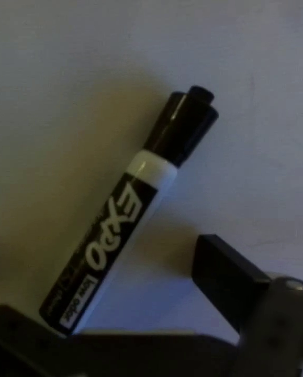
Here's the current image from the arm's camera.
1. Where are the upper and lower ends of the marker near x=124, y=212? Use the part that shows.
x=204, y=88 and x=50, y=327
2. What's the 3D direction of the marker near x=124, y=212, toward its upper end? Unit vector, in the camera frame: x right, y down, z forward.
(0.52, -0.85, 0.03)
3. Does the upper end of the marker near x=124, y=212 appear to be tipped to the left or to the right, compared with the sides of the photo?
Right.
